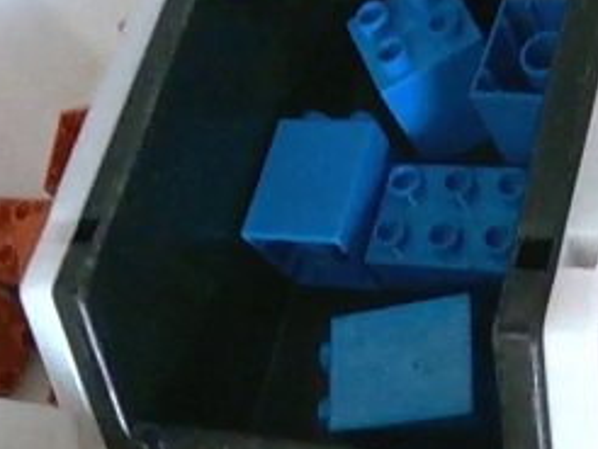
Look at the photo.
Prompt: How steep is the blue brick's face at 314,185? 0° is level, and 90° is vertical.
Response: 4 degrees.

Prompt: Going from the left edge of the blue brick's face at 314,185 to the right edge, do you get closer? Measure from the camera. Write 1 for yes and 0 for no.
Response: 1

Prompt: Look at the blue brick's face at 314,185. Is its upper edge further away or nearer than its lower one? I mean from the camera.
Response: Further away.

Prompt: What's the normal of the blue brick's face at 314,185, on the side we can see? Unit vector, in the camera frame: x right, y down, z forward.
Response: x=-0.42, y=-0.48, z=-0.77

